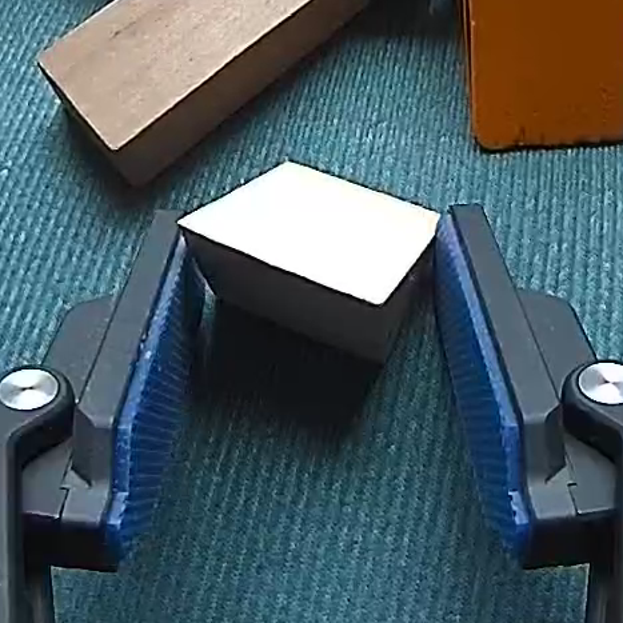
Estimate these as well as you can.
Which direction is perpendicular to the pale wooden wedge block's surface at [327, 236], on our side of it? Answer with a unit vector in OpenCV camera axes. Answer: (0.08, -0.77, -0.64)
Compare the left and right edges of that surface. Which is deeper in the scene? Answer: The right edge
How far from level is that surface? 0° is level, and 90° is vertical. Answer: 32°
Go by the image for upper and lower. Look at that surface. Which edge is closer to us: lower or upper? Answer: The lower edge
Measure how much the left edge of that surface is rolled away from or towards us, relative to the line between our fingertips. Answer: Towards us by 5°
